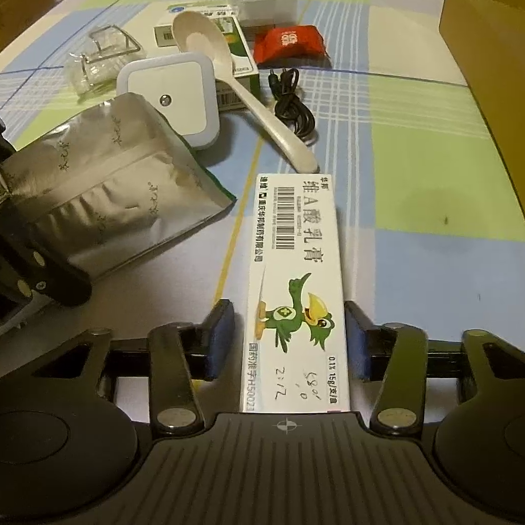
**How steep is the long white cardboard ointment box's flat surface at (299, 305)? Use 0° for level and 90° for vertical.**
2°

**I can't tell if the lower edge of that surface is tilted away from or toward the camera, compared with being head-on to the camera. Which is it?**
toward the camera

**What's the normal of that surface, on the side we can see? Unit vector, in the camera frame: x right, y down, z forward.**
(-0.05, -0.55, -0.84)

